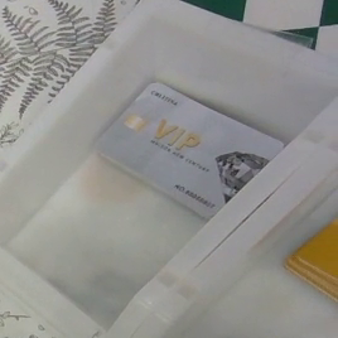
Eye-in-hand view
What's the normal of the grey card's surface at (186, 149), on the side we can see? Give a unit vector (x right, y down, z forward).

x=-0.01, y=-0.38, z=-0.92

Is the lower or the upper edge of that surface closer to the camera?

Lower

